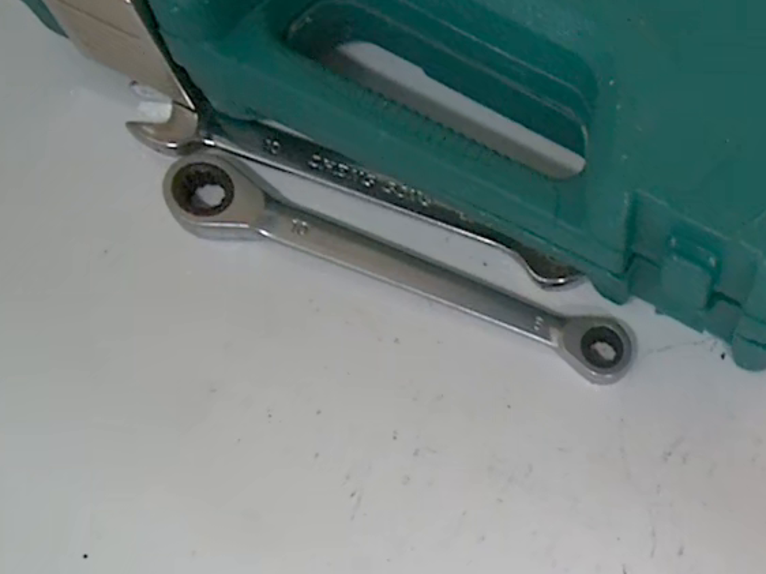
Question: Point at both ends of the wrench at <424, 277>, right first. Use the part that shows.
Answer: <631, 362> and <166, 172>

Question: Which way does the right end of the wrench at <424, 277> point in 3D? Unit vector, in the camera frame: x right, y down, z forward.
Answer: [0.91, 0.30, -0.28]

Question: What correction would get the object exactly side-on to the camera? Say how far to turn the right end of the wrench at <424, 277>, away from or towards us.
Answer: Turn it 15° away from us

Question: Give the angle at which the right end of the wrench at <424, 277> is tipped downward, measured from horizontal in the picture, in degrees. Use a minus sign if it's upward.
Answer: 22

